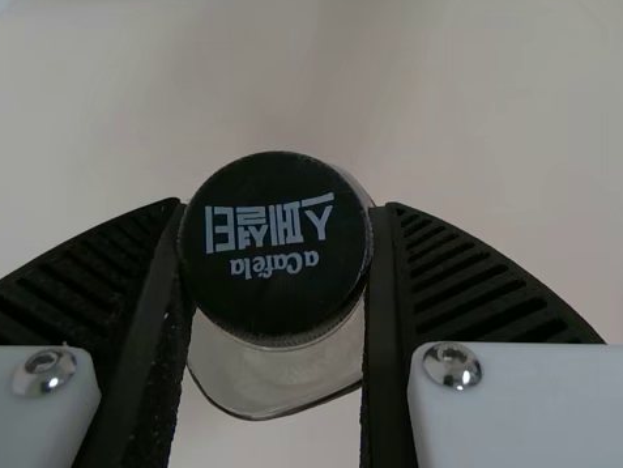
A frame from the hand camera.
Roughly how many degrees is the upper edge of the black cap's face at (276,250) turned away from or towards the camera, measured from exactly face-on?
16 deg away
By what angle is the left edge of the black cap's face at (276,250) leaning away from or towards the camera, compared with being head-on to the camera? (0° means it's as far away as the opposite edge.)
6 deg away
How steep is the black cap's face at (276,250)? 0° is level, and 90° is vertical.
2 deg
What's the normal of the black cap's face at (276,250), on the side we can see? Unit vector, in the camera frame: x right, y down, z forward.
[-0.03, -0.30, -0.95]
